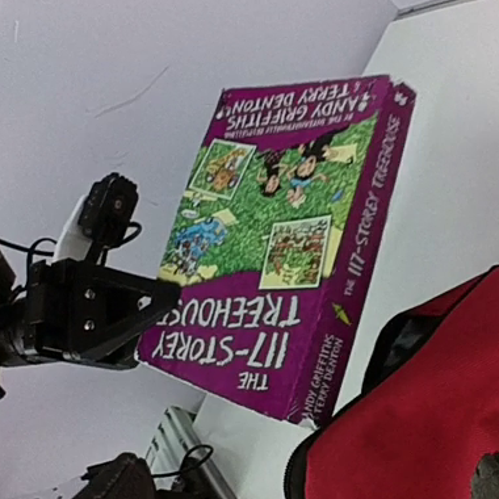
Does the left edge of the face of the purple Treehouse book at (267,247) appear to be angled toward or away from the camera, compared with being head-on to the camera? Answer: away from the camera
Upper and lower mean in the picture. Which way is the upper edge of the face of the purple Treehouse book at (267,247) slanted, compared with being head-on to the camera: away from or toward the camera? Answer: away from the camera
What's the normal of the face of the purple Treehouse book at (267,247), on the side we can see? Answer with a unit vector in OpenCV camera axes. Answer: x=-0.61, y=-0.36, z=-0.71
